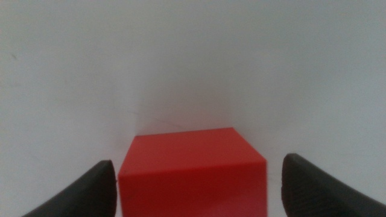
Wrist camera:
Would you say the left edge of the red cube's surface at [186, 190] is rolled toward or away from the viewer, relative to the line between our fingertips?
toward
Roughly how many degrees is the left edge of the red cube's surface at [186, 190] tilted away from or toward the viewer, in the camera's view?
toward by 7°
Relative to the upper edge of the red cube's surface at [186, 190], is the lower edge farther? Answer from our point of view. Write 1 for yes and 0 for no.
1
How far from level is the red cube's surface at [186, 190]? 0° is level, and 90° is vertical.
1°
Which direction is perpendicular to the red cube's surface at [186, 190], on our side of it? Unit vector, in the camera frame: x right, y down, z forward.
[0.14, 0.11, -0.98]
